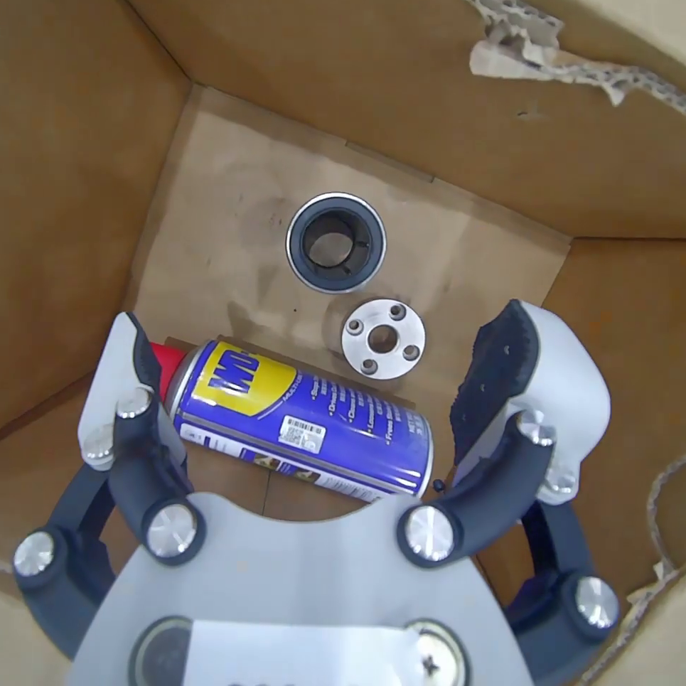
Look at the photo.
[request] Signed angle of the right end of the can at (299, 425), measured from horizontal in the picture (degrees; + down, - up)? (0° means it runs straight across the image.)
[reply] 20
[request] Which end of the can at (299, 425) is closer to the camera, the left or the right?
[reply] Left
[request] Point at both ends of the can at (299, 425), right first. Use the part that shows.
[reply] (431, 472) and (172, 378)
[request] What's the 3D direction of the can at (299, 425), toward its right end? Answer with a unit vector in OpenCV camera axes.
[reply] (0.92, 0.35, 0.17)
